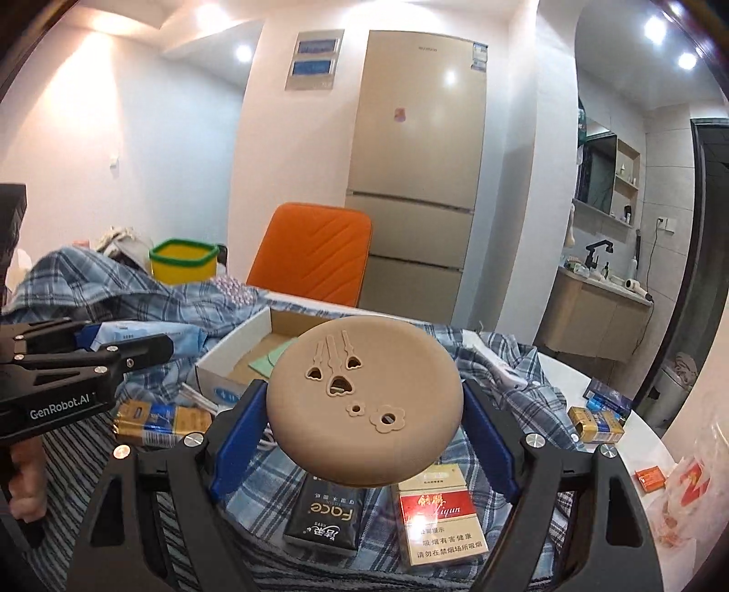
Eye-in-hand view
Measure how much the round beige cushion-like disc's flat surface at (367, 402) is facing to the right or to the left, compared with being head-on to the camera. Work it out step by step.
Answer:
Normal (right, down, forward): x=-0.03, y=-0.81, z=-0.59
Result: 1 deg left
